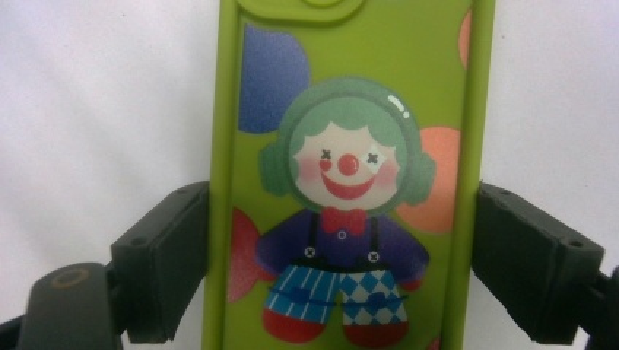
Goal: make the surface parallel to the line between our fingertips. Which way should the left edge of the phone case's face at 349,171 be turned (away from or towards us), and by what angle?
Turn it 1° towards us
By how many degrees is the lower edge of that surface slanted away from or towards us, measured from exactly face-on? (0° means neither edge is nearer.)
2° away
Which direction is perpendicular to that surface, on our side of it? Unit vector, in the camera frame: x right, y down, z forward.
[0.00, 0.04, -1.00]
